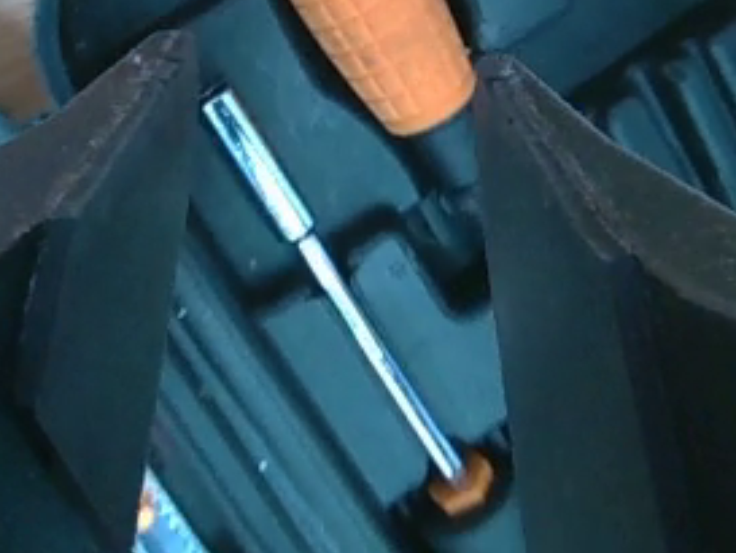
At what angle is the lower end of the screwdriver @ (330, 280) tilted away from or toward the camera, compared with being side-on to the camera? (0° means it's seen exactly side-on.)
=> 23 degrees away
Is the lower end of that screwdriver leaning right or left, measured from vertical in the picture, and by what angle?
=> 33 degrees right
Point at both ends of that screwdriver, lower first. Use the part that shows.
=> (461, 484) and (212, 94)
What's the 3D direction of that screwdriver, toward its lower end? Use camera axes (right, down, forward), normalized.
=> (0.51, 0.77, 0.38)
